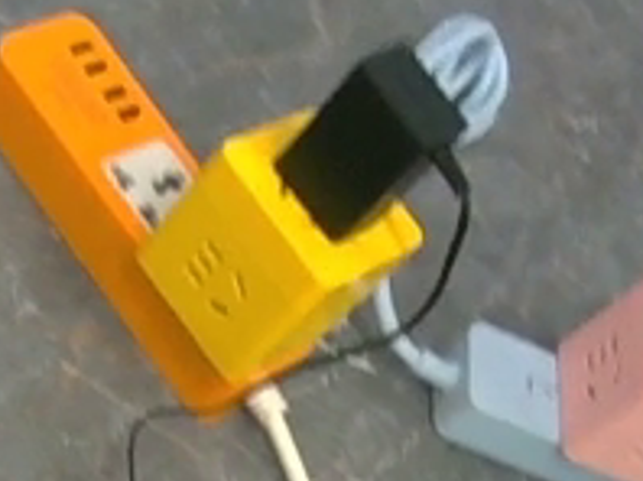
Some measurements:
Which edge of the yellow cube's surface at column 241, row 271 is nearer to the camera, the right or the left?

The right edge.

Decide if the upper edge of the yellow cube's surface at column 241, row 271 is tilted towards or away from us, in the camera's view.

Towards us.

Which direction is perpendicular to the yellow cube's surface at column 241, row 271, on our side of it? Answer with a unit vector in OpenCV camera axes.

[-0.59, 0.26, -0.77]

